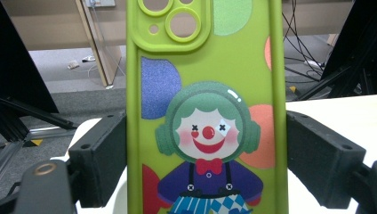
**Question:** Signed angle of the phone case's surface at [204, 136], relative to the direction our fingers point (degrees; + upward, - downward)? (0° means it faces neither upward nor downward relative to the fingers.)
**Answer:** 19

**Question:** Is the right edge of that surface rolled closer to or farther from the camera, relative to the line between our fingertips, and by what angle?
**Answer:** farther by 1 deg

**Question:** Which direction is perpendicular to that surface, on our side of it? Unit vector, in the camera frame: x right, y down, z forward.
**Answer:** [0.02, -0.02, -1.00]

